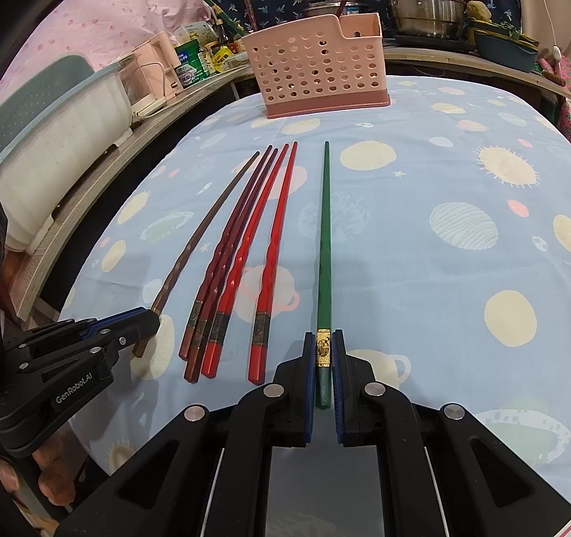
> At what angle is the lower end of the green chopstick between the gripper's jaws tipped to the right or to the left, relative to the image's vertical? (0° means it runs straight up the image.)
to the left by 1 degree
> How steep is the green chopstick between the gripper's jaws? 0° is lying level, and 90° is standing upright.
2 degrees
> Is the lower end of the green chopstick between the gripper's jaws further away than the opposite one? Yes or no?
no
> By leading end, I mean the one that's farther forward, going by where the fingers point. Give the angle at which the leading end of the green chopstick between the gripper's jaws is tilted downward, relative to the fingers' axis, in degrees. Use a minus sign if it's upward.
-40
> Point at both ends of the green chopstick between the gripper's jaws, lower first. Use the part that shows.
[322, 409] and [327, 141]
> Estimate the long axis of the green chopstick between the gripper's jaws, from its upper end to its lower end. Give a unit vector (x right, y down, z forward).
(-0.10, 0.80, -0.60)
